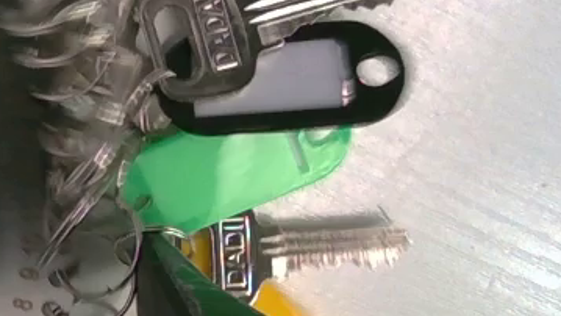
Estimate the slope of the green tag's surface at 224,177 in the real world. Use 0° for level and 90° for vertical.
3 degrees

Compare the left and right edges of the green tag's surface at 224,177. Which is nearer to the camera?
left

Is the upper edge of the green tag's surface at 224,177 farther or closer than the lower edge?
closer

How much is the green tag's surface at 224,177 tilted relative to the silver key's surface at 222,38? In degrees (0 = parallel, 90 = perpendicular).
17 degrees

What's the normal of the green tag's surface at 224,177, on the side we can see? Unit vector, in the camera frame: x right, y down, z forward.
x=0.36, y=0.31, z=-0.88

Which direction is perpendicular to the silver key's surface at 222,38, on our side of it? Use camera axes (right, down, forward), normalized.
x=0.33, y=0.03, z=-0.94

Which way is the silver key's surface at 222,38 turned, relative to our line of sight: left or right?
right

